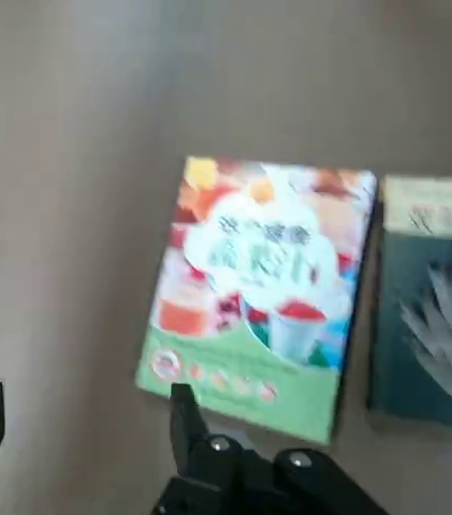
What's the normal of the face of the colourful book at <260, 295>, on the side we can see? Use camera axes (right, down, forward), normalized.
(-0.07, -0.20, -0.98)
